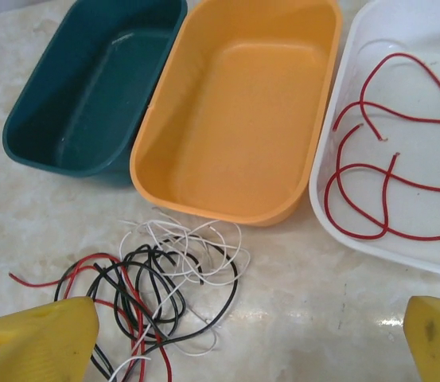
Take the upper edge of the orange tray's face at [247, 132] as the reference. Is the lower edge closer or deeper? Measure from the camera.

Closer.

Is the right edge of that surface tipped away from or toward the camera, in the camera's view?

Toward the camera.

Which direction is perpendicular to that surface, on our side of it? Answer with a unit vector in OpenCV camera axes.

x=-0.31, y=-0.33, z=-0.89

